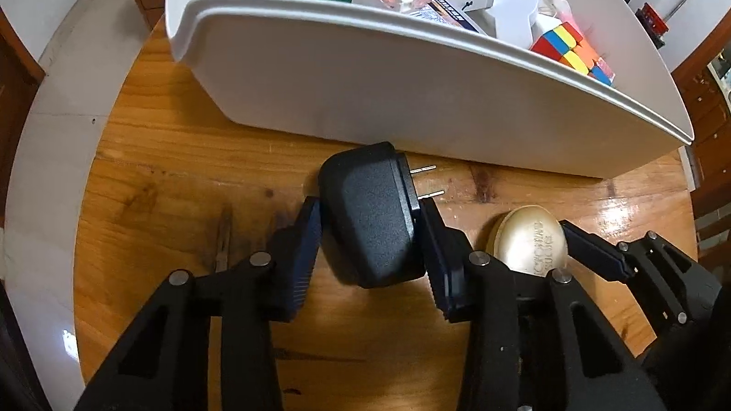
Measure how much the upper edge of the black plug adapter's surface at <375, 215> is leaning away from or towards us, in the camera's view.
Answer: 1° away from us
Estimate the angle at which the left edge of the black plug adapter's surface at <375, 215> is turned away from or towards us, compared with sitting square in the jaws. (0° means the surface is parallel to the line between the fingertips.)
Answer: 2° towards us
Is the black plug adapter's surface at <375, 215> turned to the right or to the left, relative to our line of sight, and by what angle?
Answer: 4° to the right
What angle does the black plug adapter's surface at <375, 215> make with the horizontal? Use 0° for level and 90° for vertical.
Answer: 11°
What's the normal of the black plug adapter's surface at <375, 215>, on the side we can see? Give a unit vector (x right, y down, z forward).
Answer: [0.04, -0.06, -1.00]
